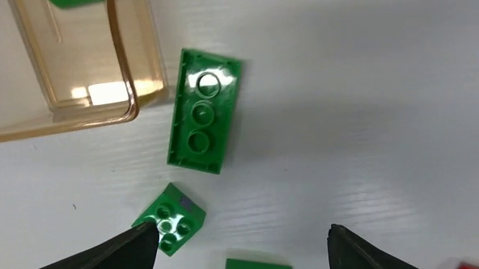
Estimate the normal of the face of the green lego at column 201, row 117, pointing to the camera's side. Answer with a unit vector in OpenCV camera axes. x=-0.05, y=0.19, z=-0.98
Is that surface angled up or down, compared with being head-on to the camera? Down
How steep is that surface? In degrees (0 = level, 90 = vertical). 1 deg
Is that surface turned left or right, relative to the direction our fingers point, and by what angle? Left by 1 deg
